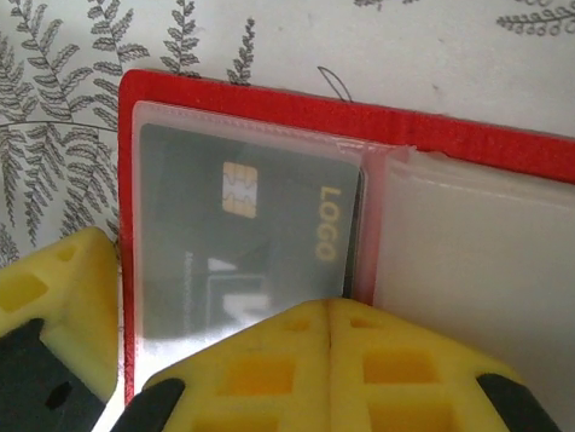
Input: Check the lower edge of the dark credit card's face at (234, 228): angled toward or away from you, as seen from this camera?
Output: Away
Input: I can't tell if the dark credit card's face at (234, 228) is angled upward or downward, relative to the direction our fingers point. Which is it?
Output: Up
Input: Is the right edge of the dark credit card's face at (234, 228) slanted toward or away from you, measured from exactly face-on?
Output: Toward
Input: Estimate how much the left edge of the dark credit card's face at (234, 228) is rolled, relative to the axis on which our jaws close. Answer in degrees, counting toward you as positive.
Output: -29
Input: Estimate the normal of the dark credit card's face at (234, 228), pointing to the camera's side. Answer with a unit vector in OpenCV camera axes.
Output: (-0.55, 0.31, -0.78)
